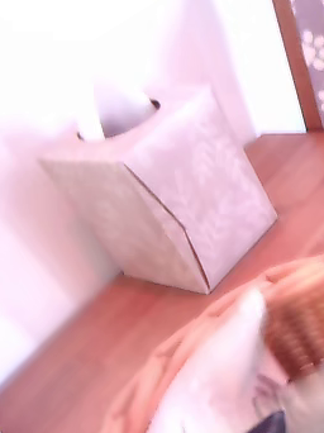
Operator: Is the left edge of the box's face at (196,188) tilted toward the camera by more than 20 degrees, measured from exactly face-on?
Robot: Yes
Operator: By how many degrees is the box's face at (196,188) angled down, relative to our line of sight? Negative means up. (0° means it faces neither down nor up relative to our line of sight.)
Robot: 2
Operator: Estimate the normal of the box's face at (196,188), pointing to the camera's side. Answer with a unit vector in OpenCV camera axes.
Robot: (0.57, 0.06, -0.82)
